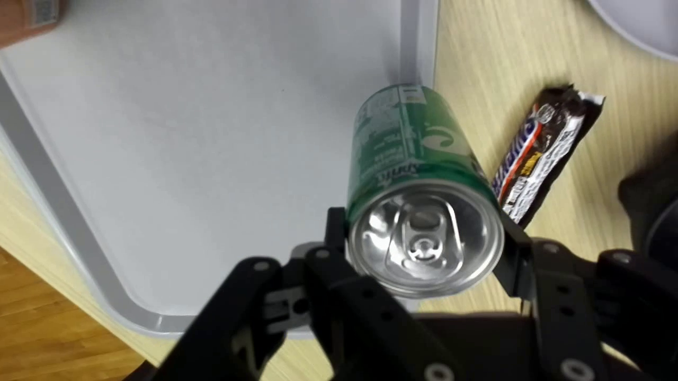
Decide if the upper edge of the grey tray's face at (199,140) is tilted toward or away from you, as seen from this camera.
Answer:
toward me
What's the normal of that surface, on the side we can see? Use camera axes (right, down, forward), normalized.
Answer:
[-0.05, 0.57, -0.82]
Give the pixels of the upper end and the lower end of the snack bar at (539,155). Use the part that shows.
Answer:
(577,86) and (504,219)
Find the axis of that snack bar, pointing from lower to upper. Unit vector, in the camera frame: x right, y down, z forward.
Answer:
[0.20, -0.82, -0.54]
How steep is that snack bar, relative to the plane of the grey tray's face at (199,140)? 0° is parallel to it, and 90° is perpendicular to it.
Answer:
2 deg
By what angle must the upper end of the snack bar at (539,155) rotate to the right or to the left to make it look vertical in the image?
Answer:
turn it to the left by 29 deg
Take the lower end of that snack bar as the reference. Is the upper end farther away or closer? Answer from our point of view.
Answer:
closer
